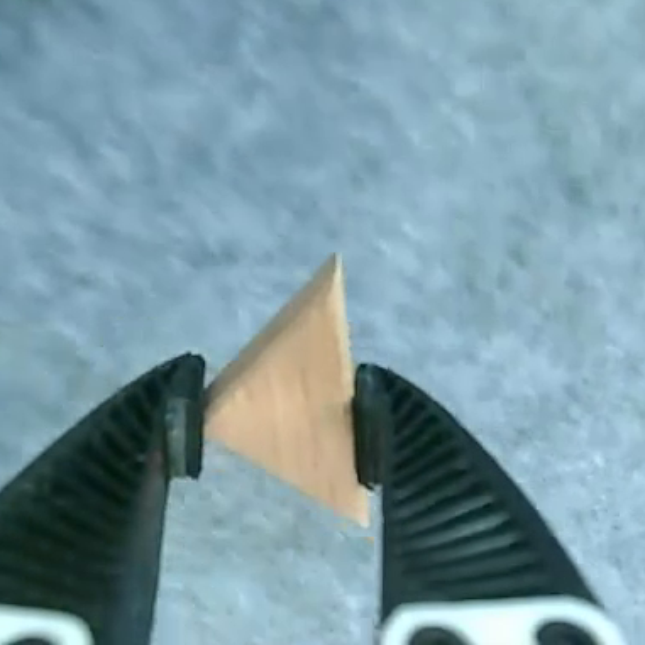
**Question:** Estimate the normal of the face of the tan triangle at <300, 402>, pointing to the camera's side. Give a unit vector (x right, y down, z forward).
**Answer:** (0.03, 0.32, -0.95)

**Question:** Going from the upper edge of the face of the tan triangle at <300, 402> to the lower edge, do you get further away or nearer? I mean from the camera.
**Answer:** Further away.

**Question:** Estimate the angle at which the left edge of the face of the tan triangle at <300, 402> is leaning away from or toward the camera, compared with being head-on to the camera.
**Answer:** 0 deg.

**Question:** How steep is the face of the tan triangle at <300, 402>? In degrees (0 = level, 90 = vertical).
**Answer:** 7 deg.

